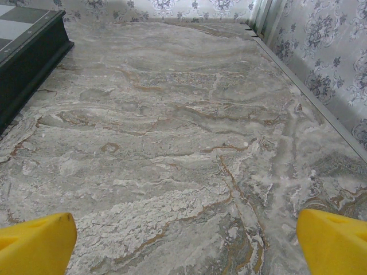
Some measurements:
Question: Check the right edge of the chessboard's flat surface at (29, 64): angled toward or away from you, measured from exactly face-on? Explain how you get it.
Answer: Normal (right, down, forward): (0.99, 0.11, 0.04)
Result: Away.

